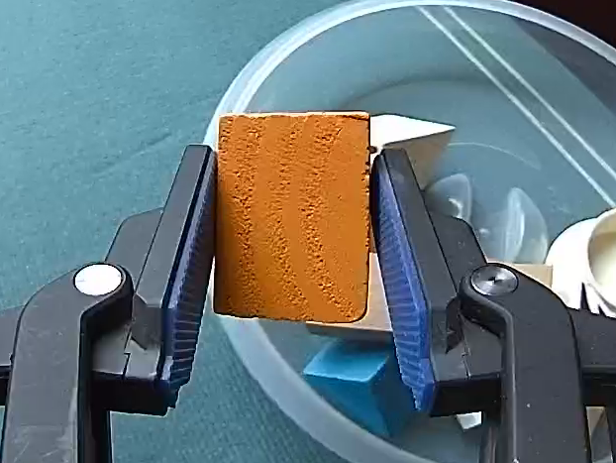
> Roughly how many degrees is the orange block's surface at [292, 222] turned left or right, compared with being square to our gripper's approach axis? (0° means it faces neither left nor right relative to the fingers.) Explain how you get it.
Normal (right, down, forward): x=-0.05, y=0.12, z=-0.99
Fingers: x=-0.04, y=-0.60, z=0.80
Result: left by 6 degrees
